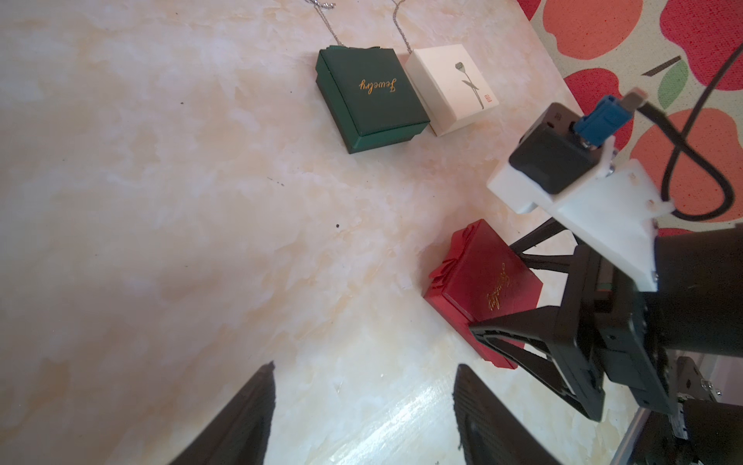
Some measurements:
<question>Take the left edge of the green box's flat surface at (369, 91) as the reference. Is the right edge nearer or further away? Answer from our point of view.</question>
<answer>Further away.</answer>
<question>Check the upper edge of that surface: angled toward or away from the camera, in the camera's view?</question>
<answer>Away from the camera.</answer>
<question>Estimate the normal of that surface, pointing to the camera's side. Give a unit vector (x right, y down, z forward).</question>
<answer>x=0.39, y=-0.31, z=-0.87</answer>
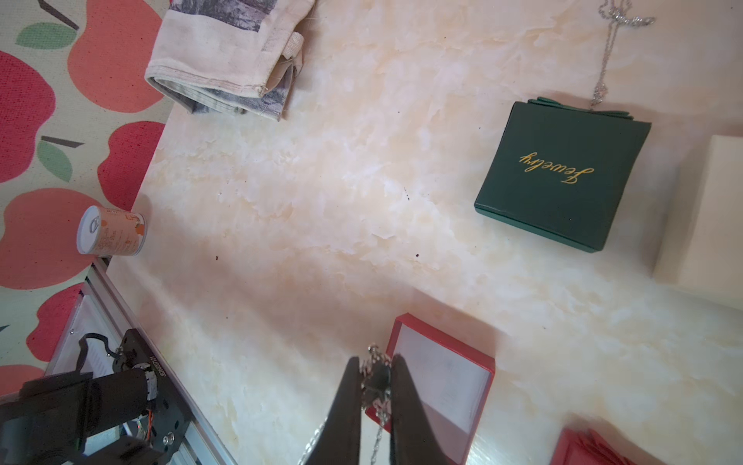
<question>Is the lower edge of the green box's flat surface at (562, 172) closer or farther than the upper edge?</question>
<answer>Closer.</answer>
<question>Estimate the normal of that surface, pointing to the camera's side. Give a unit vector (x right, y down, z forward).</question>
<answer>x=-0.42, y=-0.15, z=-0.89</answer>
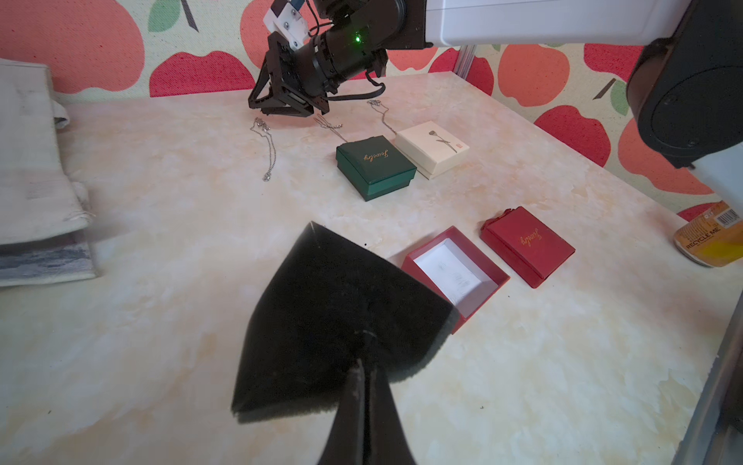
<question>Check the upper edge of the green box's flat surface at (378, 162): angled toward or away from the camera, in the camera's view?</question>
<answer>Away from the camera.</answer>
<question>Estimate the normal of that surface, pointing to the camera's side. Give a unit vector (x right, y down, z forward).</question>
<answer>x=0.16, y=-0.64, z=-0.75</answer>
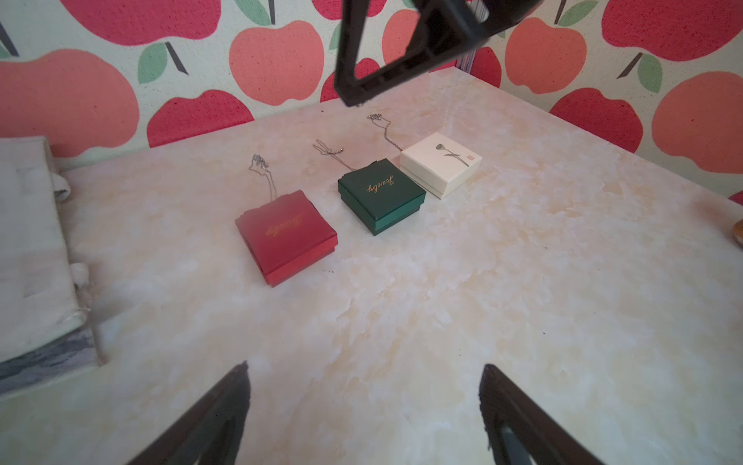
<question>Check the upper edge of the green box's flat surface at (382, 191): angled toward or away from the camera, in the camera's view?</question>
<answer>Away from the camera.</answer>
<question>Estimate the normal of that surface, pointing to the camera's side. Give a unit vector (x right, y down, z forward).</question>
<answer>x=0.04, y=-0.64, z=-0.77</answer>
